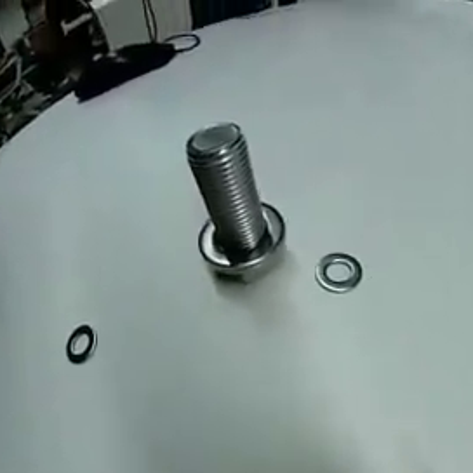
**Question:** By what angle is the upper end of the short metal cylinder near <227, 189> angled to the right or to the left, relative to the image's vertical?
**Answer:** Left by 17 degrees.

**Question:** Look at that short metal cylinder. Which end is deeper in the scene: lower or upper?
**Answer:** Lower.

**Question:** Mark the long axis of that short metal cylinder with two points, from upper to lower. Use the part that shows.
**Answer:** <209, 127> and <247, 253>

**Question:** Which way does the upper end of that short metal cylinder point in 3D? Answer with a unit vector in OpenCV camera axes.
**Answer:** (-0.23, -0.65, -0.72)

